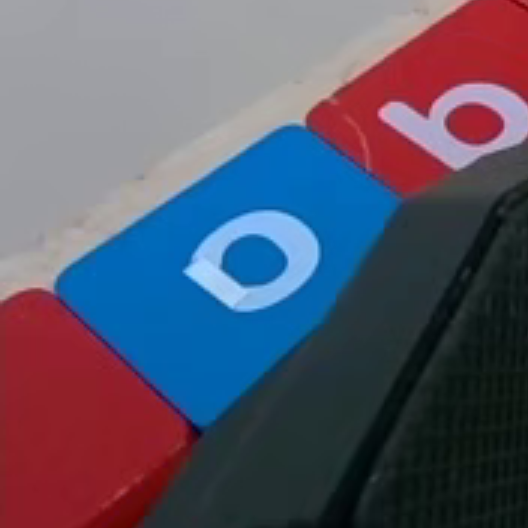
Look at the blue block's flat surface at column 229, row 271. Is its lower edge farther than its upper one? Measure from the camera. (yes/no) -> No
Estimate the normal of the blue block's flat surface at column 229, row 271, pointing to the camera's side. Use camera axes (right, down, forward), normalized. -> [-0.31, -0.60, -0.73]
